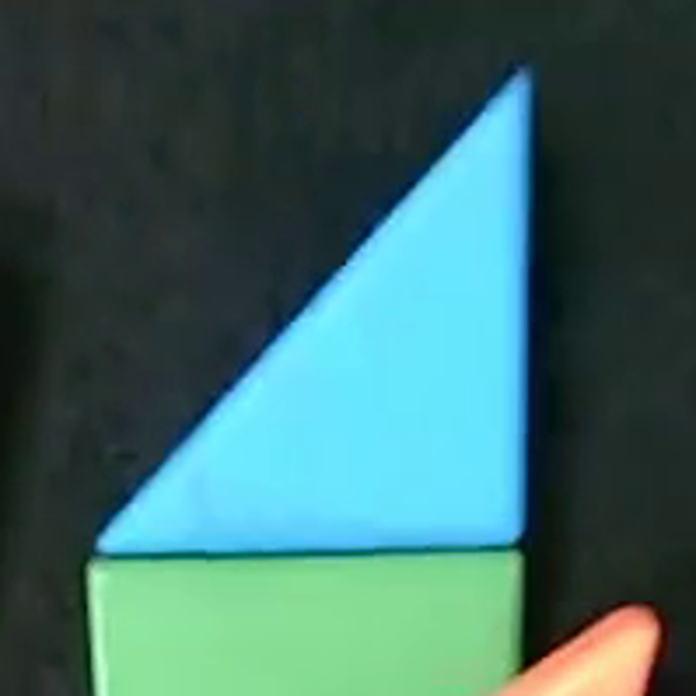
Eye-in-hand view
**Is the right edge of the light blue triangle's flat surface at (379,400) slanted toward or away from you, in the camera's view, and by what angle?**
Away by 2 degrees

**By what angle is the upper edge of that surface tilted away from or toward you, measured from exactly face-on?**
Toward by 1 degree

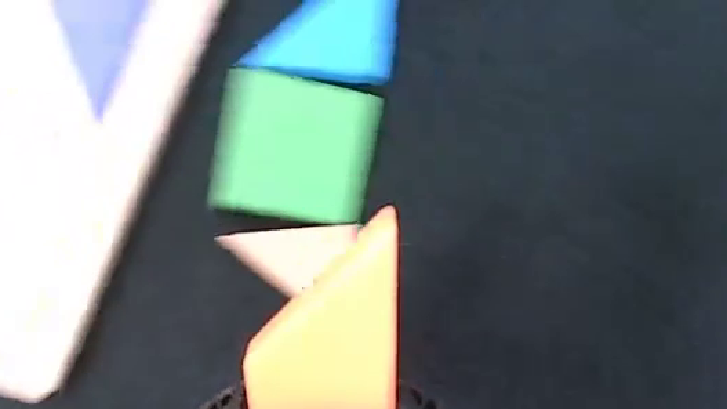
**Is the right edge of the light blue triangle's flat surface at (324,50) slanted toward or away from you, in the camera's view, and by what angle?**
Away by 8 degrees

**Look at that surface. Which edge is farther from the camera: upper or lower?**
Upper

